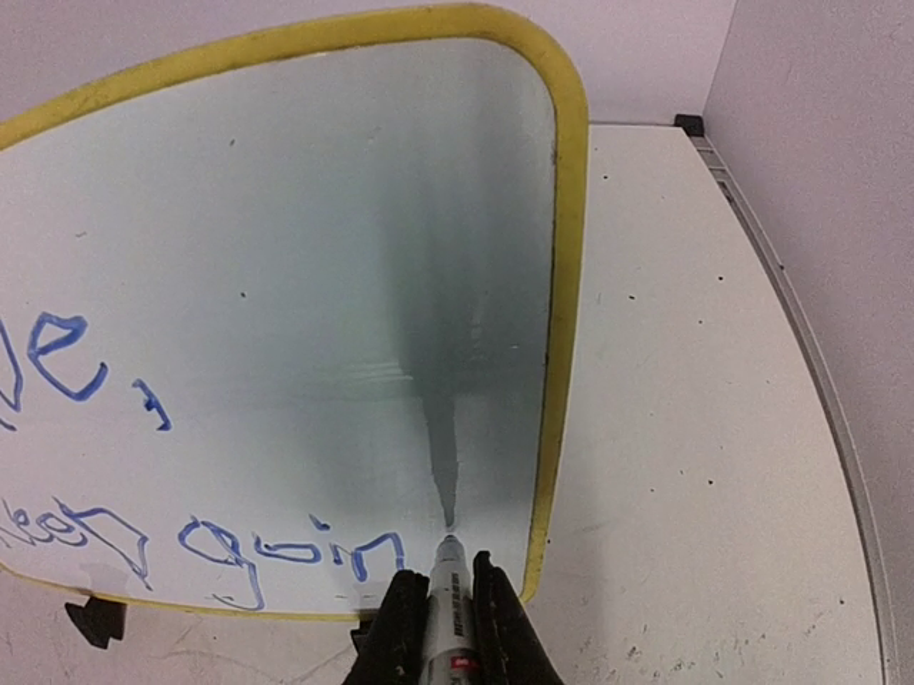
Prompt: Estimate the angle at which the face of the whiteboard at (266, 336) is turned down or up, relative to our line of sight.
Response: Down by 37°

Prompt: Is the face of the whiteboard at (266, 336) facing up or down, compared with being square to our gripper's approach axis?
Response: Down

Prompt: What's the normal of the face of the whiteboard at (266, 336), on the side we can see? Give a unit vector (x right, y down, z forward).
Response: (0.07, 0.59, -0.80)

